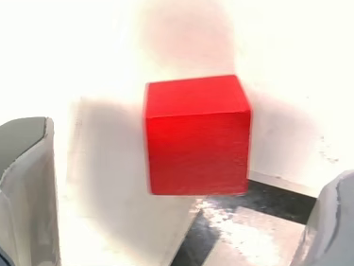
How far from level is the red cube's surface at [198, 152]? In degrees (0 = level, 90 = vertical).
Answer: 1 deg
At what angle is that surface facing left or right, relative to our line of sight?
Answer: Right by 6 deg
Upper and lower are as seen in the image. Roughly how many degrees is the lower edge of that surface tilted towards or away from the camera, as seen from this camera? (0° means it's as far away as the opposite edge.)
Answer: Away by 30 deg
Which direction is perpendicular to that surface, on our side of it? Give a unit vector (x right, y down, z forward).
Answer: [0.04, 0.46, -0.89]
